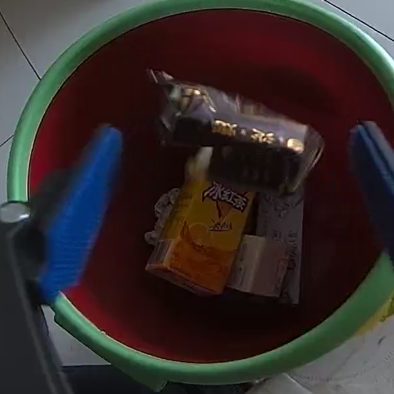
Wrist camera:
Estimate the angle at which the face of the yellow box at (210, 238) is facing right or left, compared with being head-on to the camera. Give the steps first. Normal (right, down, forward): x=0.47, y=-0.14, z=-0.87
Result: 30° right.
